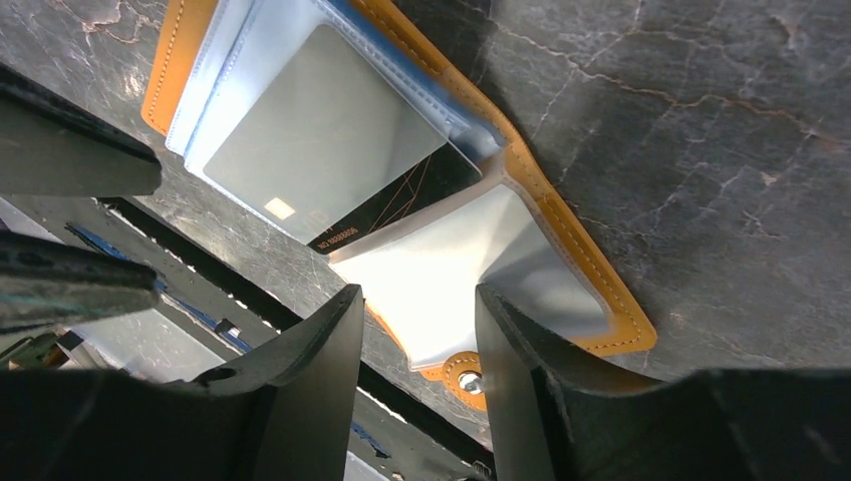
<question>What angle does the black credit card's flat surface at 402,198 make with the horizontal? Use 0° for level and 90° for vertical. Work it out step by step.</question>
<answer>Normal (right, down, forward): (-0.40, 0.63, -0.66)
Up: (-0.47, 0.59, -0.66)
Result: 5 degrees.</answer>
